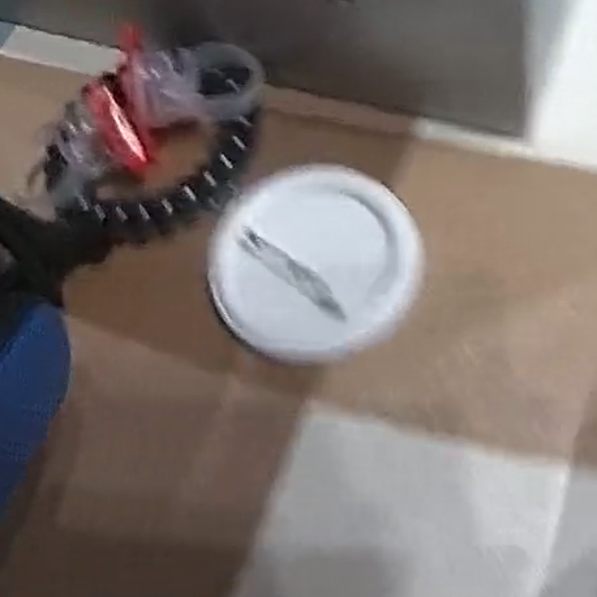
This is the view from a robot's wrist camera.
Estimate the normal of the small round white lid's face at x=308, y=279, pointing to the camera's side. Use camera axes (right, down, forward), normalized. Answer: [-0.21, -0.42, -0.88]
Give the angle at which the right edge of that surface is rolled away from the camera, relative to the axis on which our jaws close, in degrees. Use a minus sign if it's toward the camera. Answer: -6
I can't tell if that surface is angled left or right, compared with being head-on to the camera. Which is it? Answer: Left
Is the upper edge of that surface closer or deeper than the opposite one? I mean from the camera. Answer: Deeper
